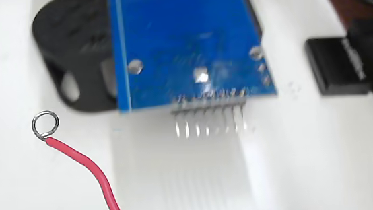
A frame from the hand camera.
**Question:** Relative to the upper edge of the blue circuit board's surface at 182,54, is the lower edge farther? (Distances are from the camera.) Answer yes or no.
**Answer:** no

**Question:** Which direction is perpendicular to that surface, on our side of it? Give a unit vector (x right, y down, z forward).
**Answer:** [-0.03, -0.56, -0.83]

